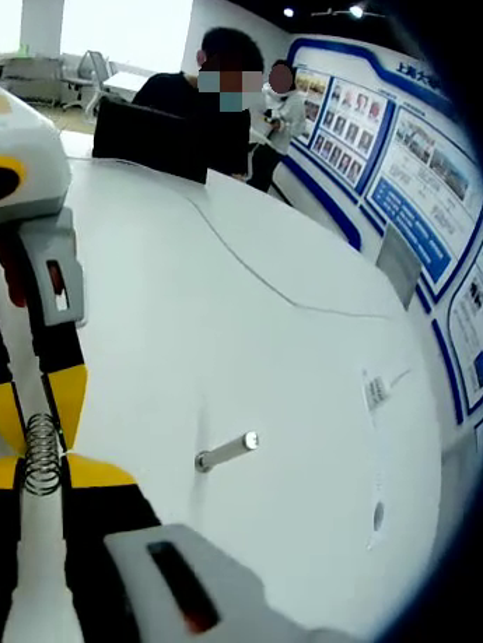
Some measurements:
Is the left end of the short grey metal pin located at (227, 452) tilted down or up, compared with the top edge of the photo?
Down

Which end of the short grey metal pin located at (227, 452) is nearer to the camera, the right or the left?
Right

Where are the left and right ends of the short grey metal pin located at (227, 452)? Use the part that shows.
(195, 465) and (258, 437)

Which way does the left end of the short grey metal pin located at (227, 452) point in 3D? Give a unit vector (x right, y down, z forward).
[-0.56, 0.59, 0.59]

